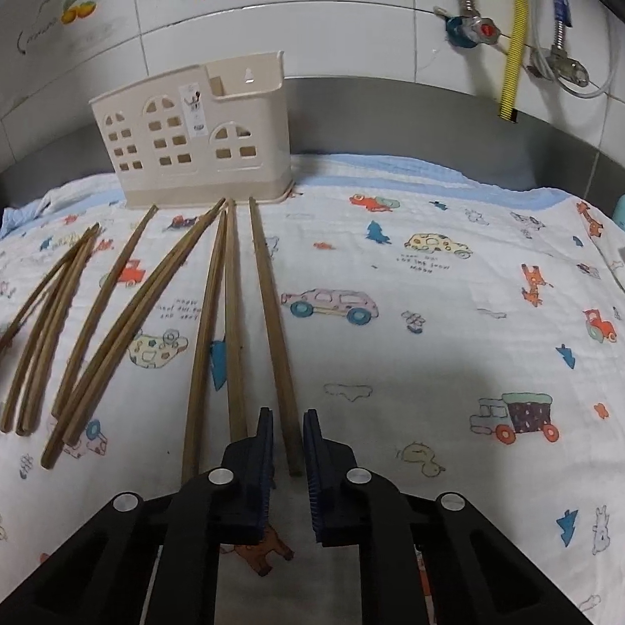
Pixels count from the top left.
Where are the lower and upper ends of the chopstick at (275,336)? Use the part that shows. (299,475) and (252,196)
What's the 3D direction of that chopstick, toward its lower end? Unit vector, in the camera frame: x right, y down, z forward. (0.20, 0.71, -0.67)
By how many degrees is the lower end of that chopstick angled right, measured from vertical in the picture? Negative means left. 9
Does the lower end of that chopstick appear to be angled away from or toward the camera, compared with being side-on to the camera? toward
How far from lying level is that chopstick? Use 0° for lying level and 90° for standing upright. 0 deg
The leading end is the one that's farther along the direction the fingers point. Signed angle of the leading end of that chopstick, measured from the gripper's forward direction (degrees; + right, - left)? -10
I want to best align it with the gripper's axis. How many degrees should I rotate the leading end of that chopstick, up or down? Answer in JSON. {"turn": "down", "degrees": 36}
